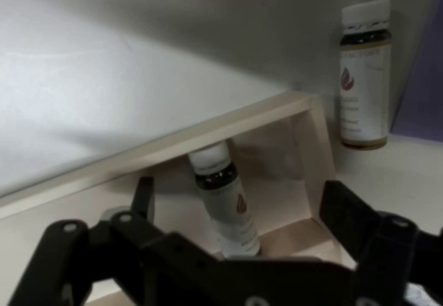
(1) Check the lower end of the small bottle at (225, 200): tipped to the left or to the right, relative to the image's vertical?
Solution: right
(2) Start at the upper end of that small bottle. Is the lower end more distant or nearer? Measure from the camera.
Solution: more distant
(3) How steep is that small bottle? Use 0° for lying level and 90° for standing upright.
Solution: 2°
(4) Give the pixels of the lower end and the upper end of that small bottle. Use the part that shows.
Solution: (245, 258) and (206, 146)
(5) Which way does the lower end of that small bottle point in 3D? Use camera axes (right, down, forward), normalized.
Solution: [0.30, 0.90, 0.32]
